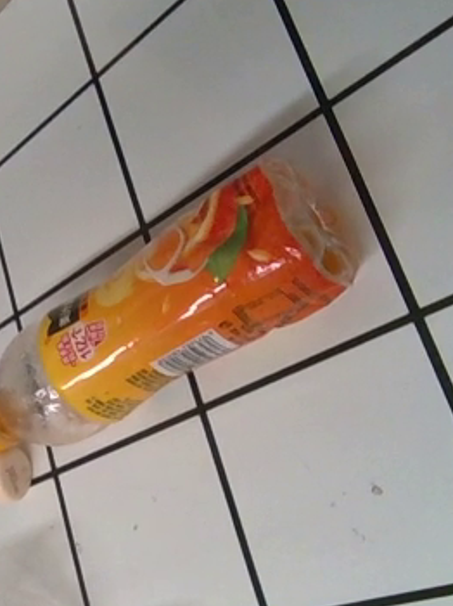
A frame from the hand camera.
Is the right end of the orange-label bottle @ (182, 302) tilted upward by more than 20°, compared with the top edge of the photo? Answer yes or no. yes
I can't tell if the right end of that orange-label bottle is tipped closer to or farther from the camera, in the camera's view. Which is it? closer to the camera
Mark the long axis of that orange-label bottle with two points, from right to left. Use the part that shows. (328, 211) and (51, 383)
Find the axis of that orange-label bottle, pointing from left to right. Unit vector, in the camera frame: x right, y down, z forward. x=0.80, y=-0.48, z=-0.36
